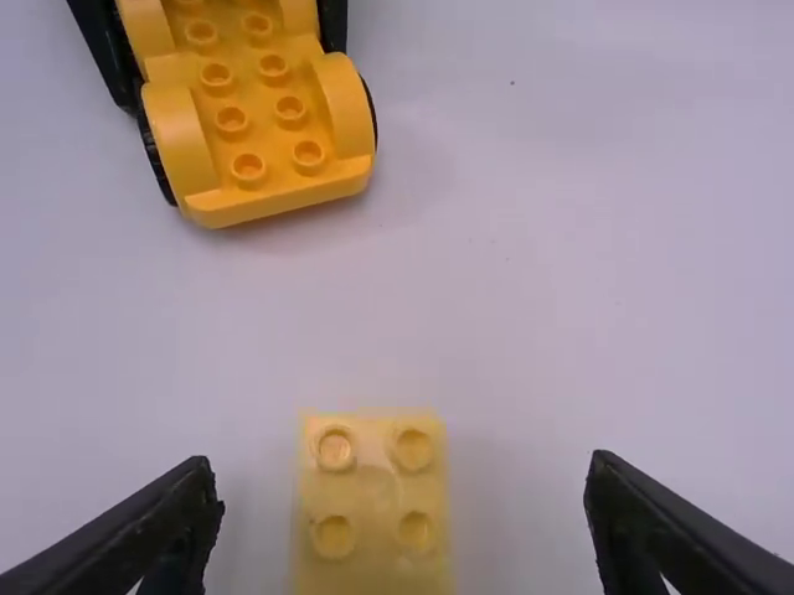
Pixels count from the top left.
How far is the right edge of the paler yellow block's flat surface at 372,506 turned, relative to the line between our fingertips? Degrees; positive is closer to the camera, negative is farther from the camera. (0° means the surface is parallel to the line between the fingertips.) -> -5
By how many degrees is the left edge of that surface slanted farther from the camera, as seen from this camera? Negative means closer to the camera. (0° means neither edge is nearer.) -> -2
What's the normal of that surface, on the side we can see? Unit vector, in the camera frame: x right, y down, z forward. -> (0.07, -0.40, -0.91)
